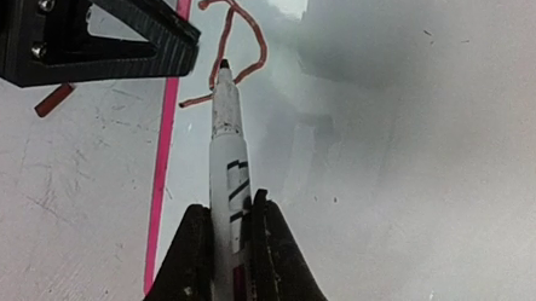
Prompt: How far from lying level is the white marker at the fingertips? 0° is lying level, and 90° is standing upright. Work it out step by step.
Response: Ends: upper (226, 59); lower (233, 300)
Axis, lower to upper (right, down, forward): (-0.09, -0.74, 0.67)
Up: (0.02, -0.31, -0.95)
Result: 24°

